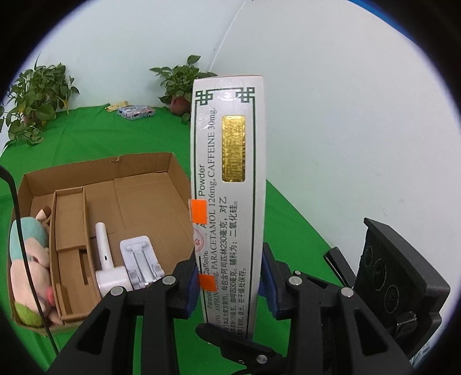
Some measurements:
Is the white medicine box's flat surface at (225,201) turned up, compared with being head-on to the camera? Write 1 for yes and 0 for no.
0

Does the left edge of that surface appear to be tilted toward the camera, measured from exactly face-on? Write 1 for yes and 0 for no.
0

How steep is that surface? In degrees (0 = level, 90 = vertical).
68°

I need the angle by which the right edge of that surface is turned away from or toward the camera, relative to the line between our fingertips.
7° toward

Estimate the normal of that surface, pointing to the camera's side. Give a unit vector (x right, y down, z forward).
(-0.13, 0.14, -0.98)

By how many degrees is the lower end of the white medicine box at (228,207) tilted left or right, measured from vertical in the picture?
0°

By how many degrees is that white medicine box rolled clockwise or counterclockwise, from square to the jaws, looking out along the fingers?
0°

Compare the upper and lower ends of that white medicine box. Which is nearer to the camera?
upper

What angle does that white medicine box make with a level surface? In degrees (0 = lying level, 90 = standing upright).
55°

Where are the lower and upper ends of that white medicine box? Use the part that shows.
(230,340) and (228,74)

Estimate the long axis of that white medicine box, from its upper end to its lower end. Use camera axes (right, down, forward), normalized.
(0.00, 0.99, 0.14)

